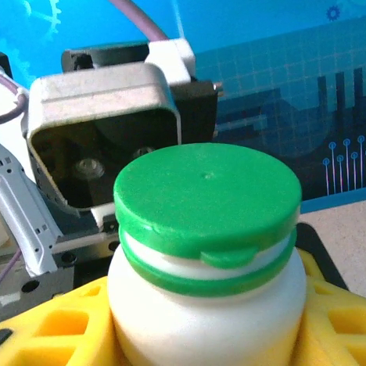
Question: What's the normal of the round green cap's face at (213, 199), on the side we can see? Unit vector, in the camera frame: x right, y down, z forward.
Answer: (-0.02, -0.86, -0.51)

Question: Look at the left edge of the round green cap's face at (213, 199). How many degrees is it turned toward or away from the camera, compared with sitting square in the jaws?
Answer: Toward the camera by 1 degree

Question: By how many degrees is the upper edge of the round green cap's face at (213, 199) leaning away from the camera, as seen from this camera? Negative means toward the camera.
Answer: 56

